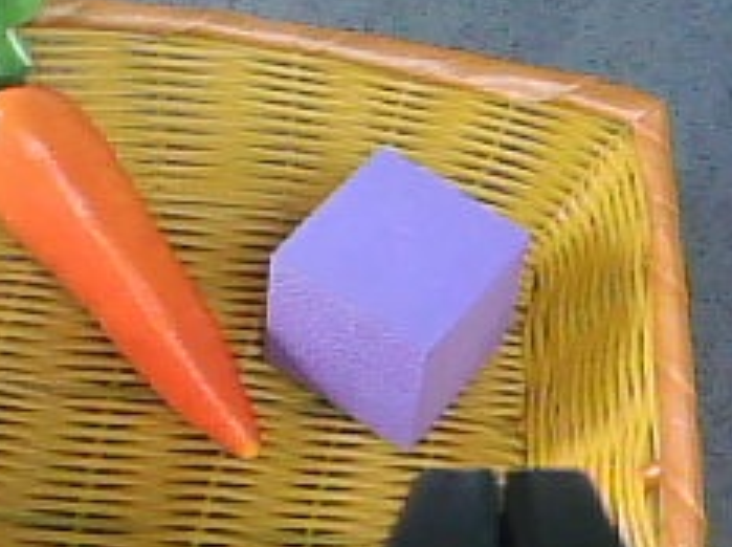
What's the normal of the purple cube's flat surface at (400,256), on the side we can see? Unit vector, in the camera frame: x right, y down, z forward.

[0.11, -0.59, -0.80]

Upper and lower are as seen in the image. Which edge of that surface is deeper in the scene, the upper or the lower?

upper

